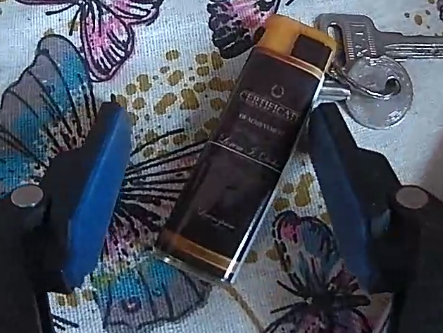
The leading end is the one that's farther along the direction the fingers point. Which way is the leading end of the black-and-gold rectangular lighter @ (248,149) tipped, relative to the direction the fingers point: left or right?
Right
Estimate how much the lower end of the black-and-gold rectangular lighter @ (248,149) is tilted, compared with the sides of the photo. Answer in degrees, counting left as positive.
25
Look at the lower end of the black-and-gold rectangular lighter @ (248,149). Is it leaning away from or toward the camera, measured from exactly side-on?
Toward
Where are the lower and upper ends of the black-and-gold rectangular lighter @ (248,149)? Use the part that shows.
(188,271) and (304,23)
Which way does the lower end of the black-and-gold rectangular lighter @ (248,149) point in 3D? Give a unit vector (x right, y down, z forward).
[-0.42, 0.89, -0.19]
